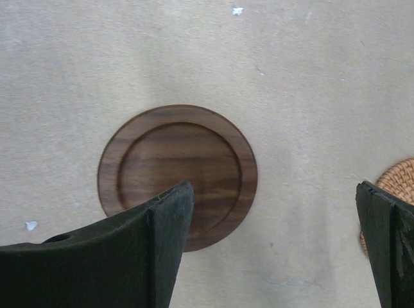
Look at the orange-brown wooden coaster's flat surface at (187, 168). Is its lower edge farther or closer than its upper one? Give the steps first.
Normal (right, down, forward): [0.07, 0.17, -0.98]
Result: Farther.

